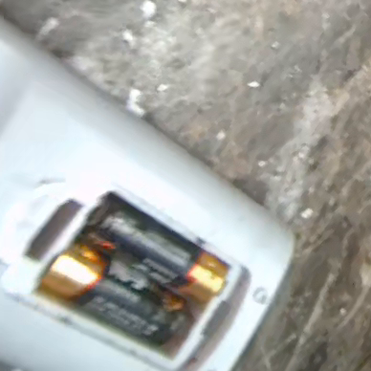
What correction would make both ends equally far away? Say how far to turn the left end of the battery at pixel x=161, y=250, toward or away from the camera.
Turn it 34° away from the camera

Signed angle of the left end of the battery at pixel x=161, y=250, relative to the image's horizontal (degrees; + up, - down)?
32

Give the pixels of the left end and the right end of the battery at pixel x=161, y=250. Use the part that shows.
x=98, y=211 and x=222, y=289

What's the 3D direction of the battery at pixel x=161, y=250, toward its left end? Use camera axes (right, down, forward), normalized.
(-0.69, -0.49, -0.54)

